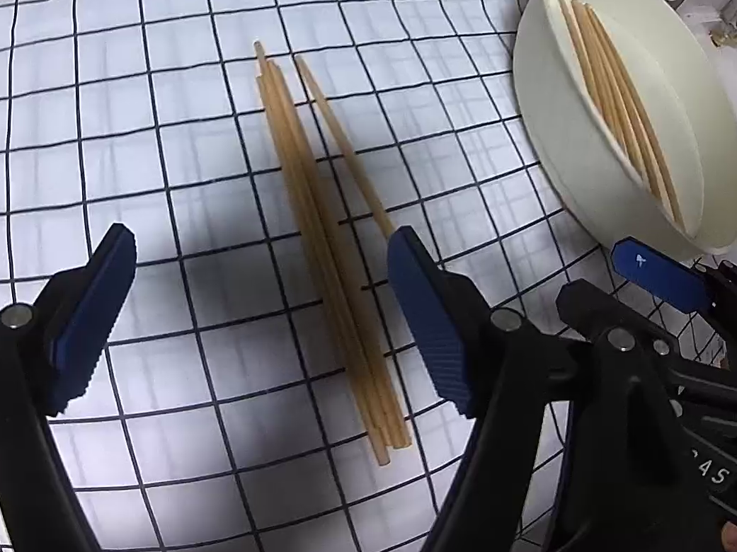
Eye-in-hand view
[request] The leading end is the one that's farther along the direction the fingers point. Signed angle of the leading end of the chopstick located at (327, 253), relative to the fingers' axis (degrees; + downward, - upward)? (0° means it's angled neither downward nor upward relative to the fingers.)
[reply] -47
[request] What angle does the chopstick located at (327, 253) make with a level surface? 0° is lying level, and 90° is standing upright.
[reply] 1°
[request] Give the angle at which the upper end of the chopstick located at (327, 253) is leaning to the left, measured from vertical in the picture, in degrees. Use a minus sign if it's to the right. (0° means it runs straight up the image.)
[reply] 18
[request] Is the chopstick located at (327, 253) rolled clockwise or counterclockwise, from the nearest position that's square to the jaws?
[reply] CCW
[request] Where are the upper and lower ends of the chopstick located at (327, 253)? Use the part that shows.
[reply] (256, 42) and (393, 461)
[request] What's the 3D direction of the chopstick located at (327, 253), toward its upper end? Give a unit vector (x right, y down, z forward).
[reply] [-0.33, -0.94, 0.04]
